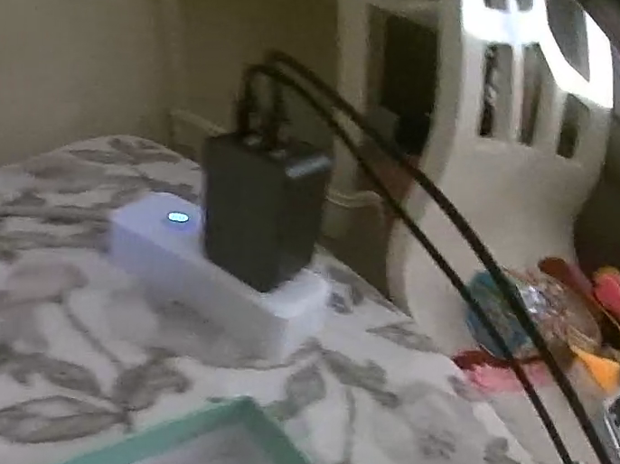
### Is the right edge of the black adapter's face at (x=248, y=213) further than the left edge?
no

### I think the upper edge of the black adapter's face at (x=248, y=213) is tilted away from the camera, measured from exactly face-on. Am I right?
no

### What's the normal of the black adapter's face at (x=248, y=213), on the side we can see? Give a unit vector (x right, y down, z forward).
x=-0.47, y=0.33, z=-0.82

